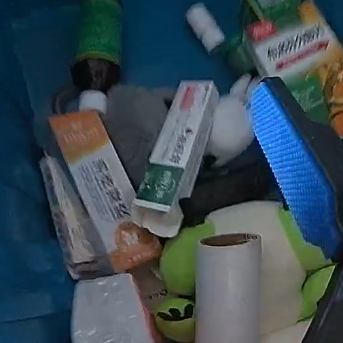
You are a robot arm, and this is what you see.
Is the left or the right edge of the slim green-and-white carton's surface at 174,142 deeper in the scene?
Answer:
Left.
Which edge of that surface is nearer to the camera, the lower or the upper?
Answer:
Lower.
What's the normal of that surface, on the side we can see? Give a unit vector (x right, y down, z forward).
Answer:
(-0.17, -0.46, -0.87)
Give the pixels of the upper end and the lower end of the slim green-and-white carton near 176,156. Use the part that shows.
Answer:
202,78 and 148,232
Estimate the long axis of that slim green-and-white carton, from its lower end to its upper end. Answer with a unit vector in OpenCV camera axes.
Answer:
(0.29, -0.88, 0.37)
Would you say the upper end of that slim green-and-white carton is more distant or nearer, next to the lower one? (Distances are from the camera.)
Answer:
More distant.
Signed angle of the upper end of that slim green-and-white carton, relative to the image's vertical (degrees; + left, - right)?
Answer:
-19
